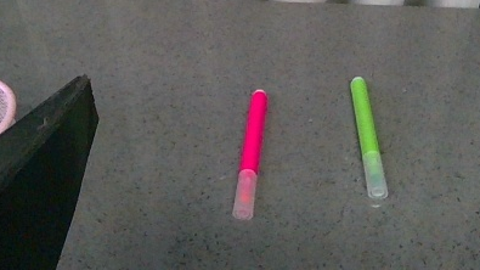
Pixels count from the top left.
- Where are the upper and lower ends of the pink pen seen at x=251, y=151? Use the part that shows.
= x=261, y=89 and x=241, y=219
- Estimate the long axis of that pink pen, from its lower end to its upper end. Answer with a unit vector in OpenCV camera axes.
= [0.14, -0.76, 0.63]
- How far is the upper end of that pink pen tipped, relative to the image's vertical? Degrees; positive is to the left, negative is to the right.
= -9
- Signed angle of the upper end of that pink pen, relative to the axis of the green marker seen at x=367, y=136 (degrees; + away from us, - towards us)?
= -3
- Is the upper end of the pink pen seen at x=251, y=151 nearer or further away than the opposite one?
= further away
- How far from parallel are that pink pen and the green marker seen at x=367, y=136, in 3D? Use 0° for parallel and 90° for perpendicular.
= 4 deg
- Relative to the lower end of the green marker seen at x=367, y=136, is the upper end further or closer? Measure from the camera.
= further
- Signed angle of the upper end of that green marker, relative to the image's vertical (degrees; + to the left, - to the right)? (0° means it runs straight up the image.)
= 10
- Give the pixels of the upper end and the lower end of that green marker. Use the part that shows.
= x=356, y=77 and x=379, y=199
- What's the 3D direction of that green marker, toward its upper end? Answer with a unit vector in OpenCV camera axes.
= [0.08, -0.74, 0.66]
